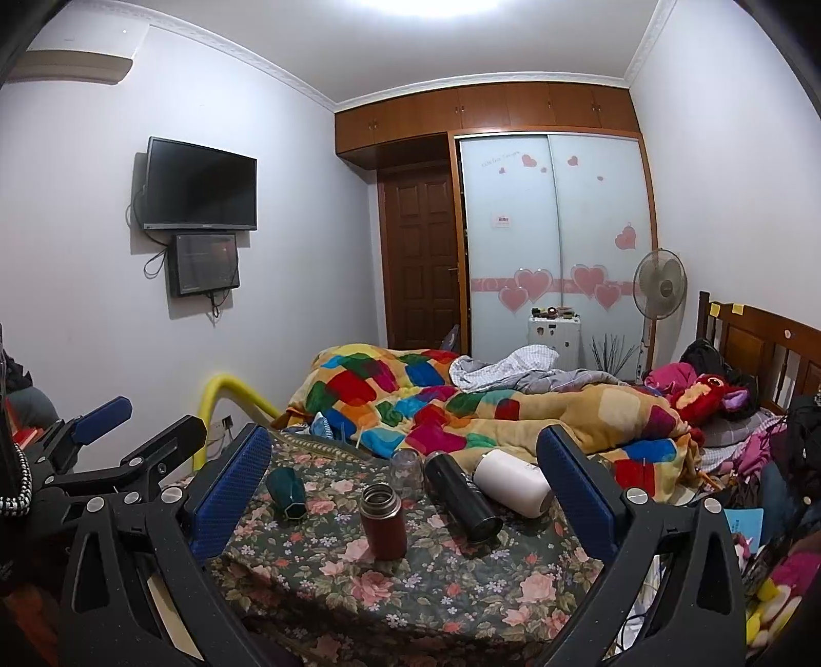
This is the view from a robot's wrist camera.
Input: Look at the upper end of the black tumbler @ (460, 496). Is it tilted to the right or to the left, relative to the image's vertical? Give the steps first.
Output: Ends: upper (429, 454); lower (492, 537)
Result: to the left
